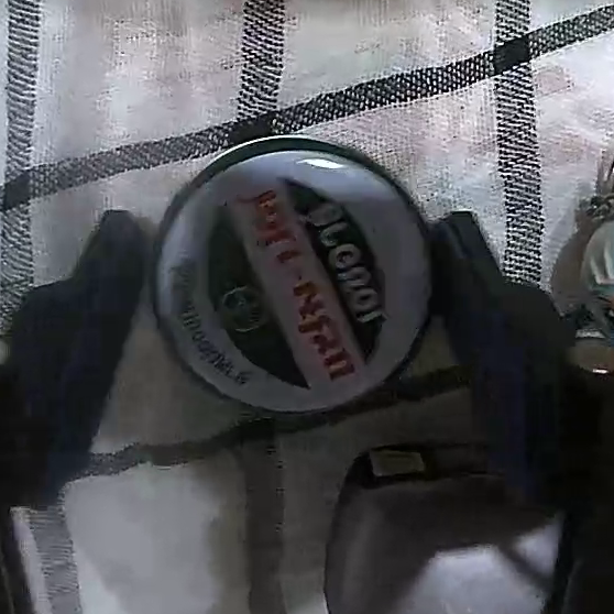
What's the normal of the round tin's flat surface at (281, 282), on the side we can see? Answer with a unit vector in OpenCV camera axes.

[0.04, 0.25, -0.97]

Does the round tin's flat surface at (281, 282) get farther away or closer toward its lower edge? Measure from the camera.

Farther away

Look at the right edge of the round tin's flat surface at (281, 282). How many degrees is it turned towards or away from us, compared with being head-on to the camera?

0°

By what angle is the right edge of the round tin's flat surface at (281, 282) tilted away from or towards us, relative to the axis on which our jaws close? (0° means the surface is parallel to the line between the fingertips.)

0°

